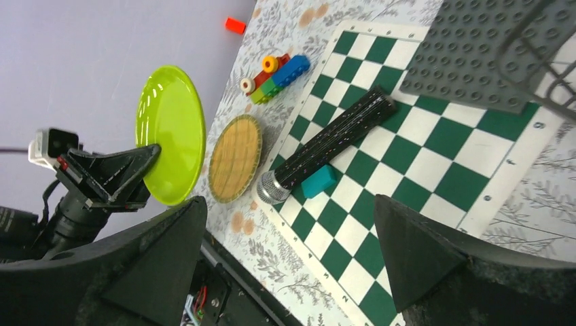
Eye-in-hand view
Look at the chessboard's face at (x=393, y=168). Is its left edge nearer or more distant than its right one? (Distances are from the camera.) More distant.
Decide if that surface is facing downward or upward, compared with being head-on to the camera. Up.
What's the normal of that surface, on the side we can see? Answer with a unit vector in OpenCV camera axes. (-0.73, -0.27, -0.63)
